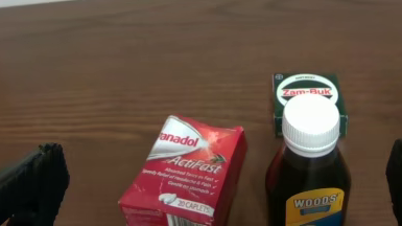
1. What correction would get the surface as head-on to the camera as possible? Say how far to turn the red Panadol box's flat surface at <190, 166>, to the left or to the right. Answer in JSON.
{"turn": "right", "degrees": 10}
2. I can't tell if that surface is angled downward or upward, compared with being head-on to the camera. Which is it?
Up.
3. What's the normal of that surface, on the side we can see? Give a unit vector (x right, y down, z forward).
(-0.12, -0.70, -0.70)
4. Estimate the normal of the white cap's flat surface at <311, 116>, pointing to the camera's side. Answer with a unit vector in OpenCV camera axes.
(-0.14, -0.67, -0.73)
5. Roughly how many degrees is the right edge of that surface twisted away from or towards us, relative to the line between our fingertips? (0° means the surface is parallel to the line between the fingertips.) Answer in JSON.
{"direction": "towards", "degrees": 6}
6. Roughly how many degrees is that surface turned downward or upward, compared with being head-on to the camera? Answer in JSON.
{"direction": "up", "degrees": 41}
